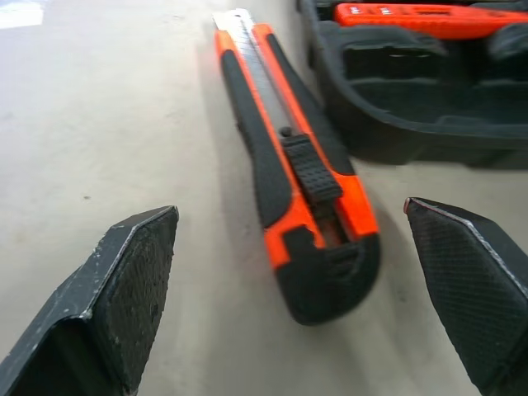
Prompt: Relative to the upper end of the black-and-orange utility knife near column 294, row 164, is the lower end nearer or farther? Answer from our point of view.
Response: Nearer

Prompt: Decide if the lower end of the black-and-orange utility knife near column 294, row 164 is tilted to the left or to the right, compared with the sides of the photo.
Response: To the right

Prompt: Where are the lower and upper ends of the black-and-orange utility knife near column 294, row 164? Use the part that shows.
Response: column 352, row 313 and column 232, row 7

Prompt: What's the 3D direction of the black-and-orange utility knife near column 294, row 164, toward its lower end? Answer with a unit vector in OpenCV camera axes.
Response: x=0.25, y=0.82, z=-0.51

